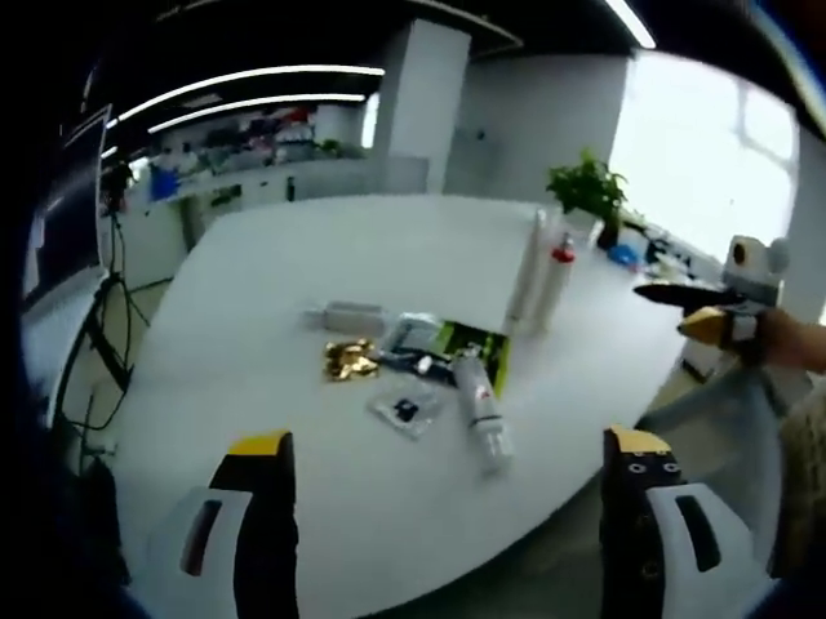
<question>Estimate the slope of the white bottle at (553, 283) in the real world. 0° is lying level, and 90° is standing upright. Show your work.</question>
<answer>Ends: upper (569, 234); lower (536, 332)
Axis, lower to upper (right, down, forward): [0.09, -0.86, -0.51]
Up: [0.09, -0.82, -0.56]
Result: 86°</answer>
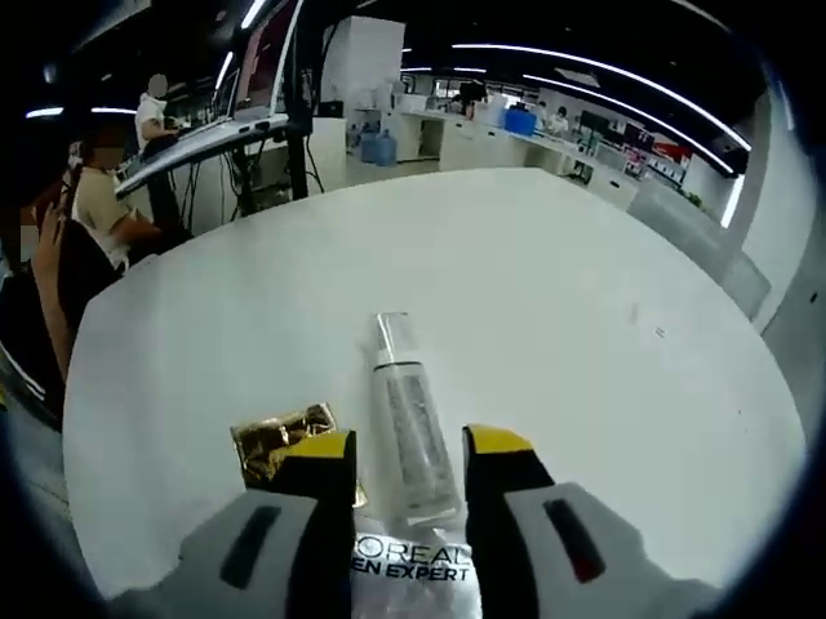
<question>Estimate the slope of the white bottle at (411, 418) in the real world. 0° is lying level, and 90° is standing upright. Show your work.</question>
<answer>Ends: upper (386, 312); lower (438, 520)
Axis, lower to upper (right, down, forward): [-0.22, -0.66, 0.71]
Up: [0.08, -0.72, -0.69]
Result: 2°</answer>
